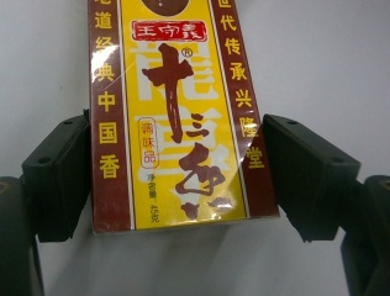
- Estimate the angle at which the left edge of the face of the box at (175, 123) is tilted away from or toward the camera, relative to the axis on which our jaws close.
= 8° toward
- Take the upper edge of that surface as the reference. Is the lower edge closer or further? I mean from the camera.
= closer
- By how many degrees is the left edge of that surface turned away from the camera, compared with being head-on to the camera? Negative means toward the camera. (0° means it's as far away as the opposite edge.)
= -12
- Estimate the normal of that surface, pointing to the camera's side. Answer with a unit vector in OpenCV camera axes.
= [0.26, -0.28, -0.93]
